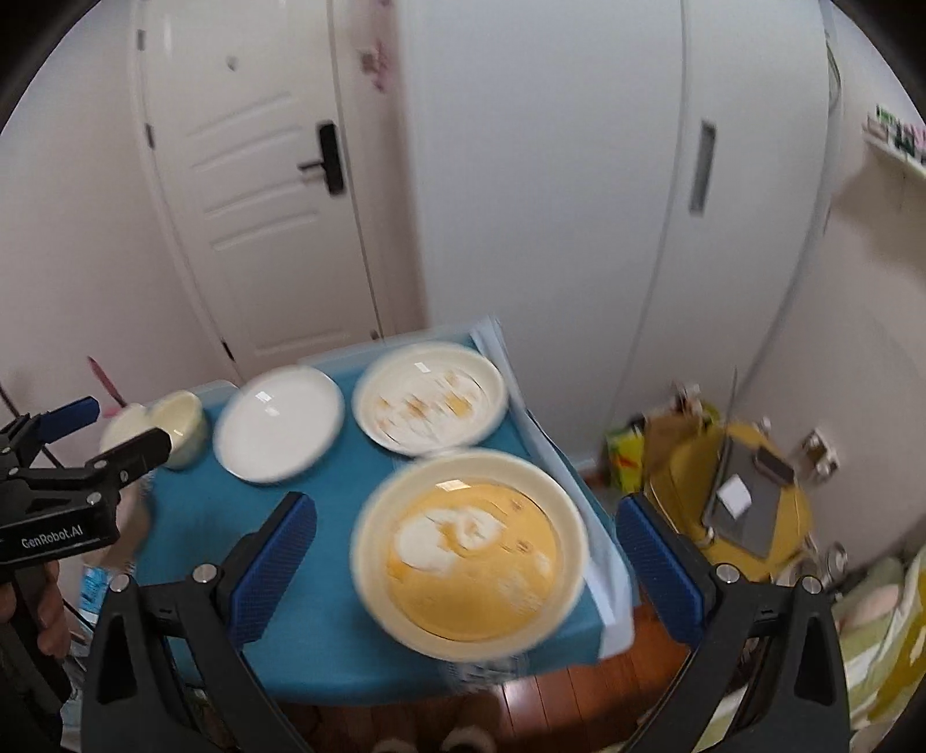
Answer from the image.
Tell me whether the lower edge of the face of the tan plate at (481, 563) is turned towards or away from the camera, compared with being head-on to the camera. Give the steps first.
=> Normal (right, down, forward): (-0.04, -0.67, -0.74)
Result: Towards the camera.
